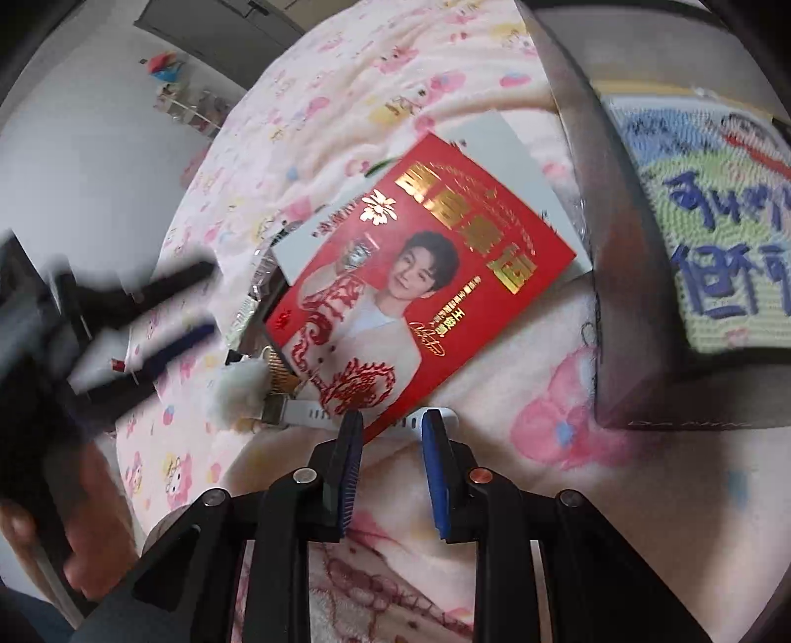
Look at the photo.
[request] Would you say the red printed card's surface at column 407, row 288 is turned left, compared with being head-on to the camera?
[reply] Yes
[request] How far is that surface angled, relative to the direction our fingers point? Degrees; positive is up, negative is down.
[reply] 7
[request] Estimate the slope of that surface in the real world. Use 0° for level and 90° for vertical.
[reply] 26 deg
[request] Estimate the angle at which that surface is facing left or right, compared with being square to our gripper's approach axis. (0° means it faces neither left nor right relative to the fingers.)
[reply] 21 deg left
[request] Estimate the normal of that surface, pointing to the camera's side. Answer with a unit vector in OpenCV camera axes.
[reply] x=-0.35, y=0.08, z=-0.94
